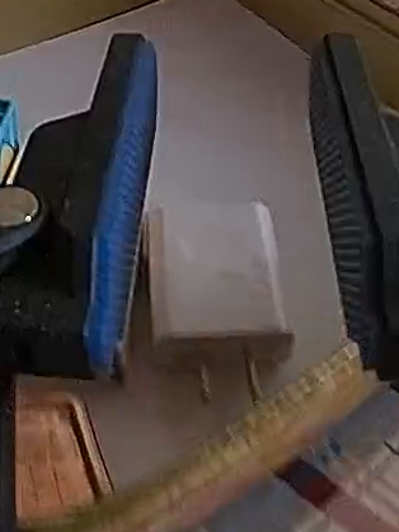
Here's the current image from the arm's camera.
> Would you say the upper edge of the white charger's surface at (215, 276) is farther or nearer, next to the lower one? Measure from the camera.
Farther
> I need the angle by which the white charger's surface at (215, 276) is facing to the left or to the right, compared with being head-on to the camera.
Right by 8 degrees
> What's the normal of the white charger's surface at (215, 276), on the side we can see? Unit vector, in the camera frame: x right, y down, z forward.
x=0.10, y=-0.59, z=-0.80
